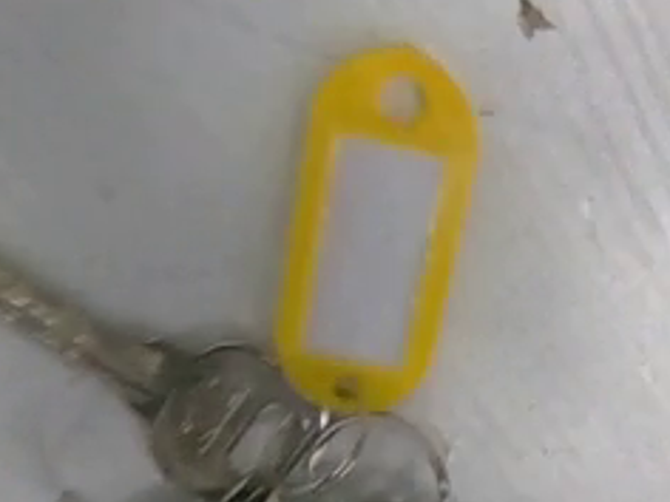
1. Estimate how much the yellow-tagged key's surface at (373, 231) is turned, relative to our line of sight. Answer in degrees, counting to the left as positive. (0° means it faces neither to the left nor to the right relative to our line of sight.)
-1
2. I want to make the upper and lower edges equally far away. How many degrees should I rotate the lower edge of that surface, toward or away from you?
turn it 15° toward me
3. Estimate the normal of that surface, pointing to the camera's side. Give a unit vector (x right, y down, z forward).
x=0.00, y=0.27, z=-0.96
